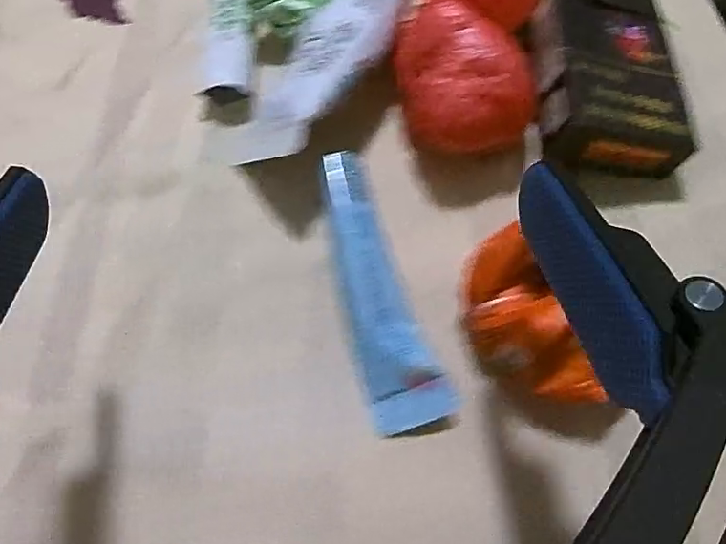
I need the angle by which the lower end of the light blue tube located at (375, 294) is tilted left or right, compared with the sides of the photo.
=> right by 17°
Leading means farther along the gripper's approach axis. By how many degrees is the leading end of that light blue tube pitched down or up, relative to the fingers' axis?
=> up by 30°
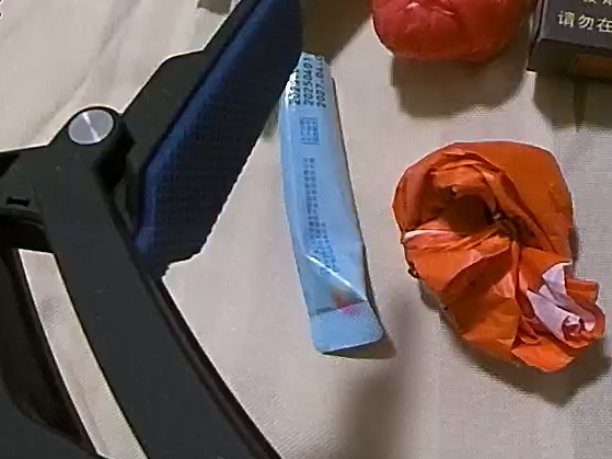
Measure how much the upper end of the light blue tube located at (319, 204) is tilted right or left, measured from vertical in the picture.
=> left by 9°
